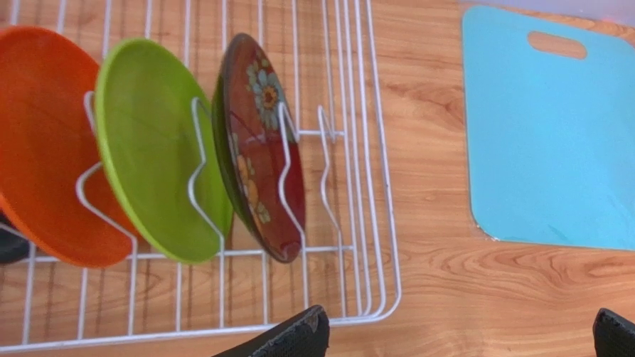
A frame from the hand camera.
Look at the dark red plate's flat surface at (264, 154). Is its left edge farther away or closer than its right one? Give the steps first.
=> Normal (right, down, forward): [0.95, -0.16, -0.26]
Result: closer
